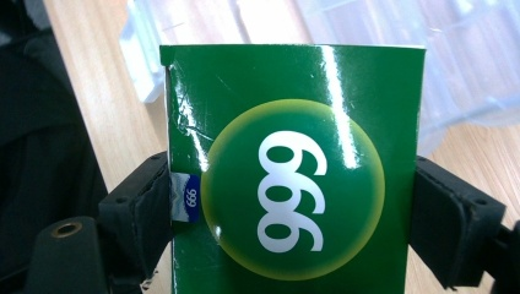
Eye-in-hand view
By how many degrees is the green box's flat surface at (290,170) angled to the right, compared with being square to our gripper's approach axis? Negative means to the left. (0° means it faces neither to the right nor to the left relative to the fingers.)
-2
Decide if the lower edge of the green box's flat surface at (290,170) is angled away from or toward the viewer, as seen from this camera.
Away
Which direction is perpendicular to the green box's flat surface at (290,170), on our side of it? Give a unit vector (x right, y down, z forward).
x=-0.02, y=0.11, z=-0.99
